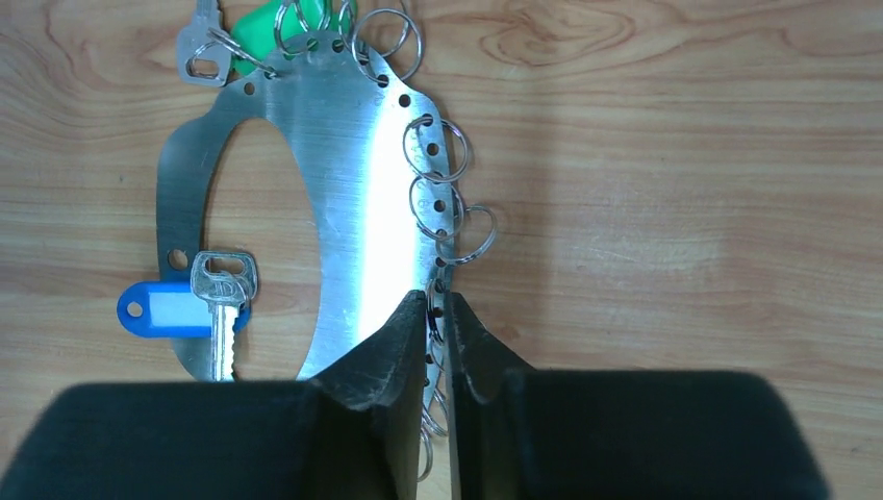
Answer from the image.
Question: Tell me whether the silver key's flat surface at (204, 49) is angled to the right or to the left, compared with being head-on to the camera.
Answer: To the left.

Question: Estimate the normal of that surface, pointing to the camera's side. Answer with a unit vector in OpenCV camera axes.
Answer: x=-0.21, y=0.21, z=-0.96

